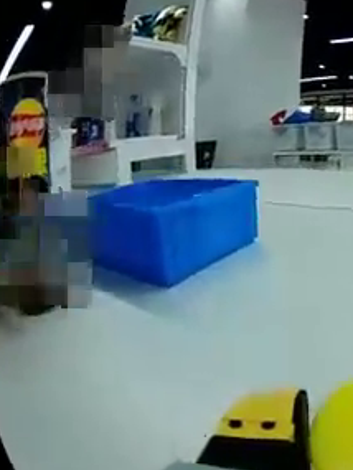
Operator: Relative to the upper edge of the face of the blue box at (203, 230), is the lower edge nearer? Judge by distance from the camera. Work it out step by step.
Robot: Normal (right, down, forward): [0.65, 0.17, -0.74]
Result: no
